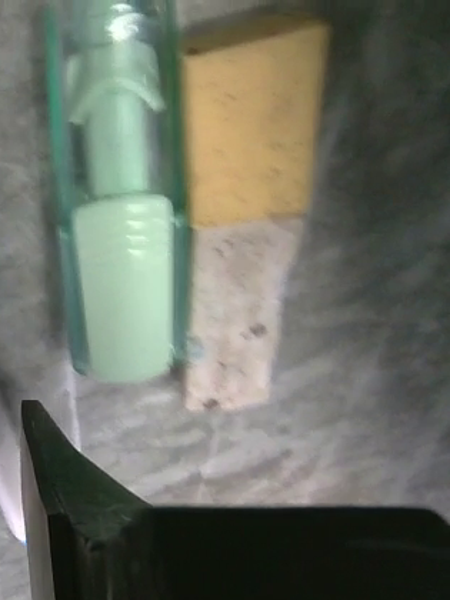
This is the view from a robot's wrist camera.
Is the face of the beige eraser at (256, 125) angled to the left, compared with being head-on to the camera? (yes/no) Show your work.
Normal (right, down, forward): [0.23, 0.59, -0.77]
Result: no

